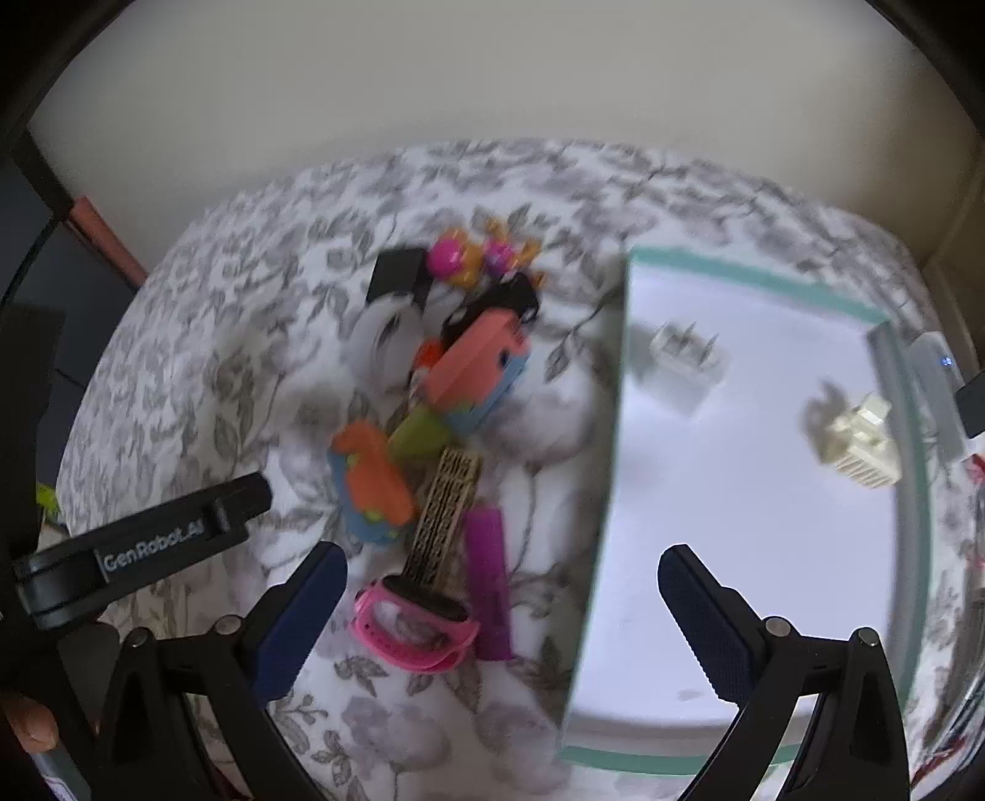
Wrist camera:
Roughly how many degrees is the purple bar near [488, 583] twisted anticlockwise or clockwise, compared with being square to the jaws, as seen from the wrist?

Anticlockwise by 6°.

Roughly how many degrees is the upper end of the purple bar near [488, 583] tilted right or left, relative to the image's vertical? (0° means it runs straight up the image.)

Left by 5°.

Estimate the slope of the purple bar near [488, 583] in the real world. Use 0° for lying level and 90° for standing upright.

2°.

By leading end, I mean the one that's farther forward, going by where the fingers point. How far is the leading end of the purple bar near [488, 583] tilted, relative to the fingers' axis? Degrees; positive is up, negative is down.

54

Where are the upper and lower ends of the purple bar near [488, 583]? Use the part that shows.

[481, 505] and [495, 661]

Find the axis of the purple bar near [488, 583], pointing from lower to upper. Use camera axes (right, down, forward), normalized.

[-0.08, -0.89, 0.44]

